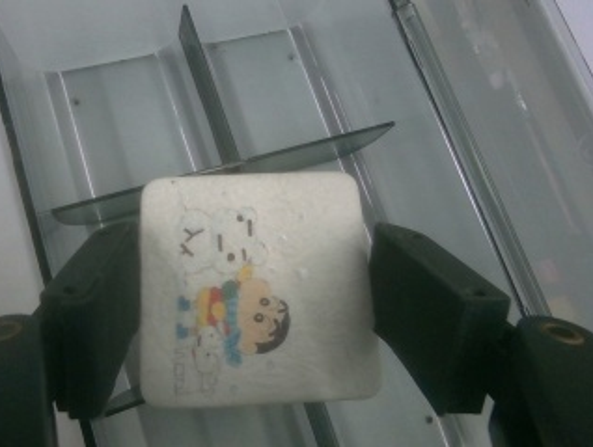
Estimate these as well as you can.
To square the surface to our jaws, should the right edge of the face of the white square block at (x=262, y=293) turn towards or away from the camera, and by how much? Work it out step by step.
Normal (right, down, forward): [0.20, -0.18, -0.96]
Line between the fingertips: [0.98, 0.01, 0.19]
Result: turn it 1° towards the camera
